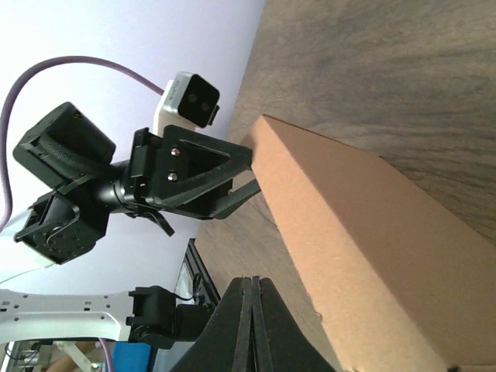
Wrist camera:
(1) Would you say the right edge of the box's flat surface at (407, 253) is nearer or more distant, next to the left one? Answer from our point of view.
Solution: more distant
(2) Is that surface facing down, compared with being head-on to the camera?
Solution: no
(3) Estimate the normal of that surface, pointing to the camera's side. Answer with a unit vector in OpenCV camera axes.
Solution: [0.36, -0.82, -0.44]
